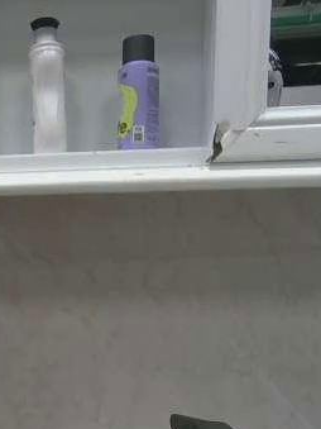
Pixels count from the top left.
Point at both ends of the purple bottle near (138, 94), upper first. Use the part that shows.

(137, 35) and (140, 149)

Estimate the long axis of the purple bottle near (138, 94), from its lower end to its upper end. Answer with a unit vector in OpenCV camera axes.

x=-0.04, y=-0.99, z=0.10

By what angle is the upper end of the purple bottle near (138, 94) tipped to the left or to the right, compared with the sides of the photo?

left by 2°

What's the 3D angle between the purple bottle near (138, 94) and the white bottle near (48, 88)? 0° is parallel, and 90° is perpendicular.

1°

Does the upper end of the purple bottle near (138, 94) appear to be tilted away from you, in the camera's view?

yes

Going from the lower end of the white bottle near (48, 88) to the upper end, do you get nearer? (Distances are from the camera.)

no

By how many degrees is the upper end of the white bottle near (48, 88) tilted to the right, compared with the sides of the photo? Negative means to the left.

-2

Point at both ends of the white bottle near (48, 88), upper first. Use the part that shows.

(45, 17) and (50, 152)

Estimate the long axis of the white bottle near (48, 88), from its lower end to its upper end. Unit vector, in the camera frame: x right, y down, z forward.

x=-0.04, y=-0.99, z=0.09

